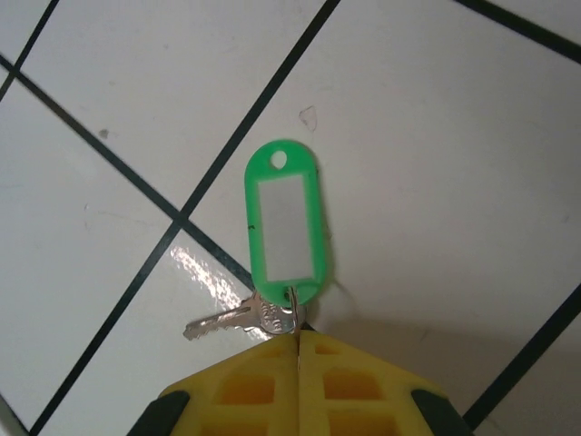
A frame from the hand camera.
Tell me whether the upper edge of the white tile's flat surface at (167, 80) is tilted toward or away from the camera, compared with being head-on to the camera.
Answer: Away
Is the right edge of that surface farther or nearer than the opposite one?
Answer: Nearer
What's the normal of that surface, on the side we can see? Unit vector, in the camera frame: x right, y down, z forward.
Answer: [-0.28, -0.07, -0.96]
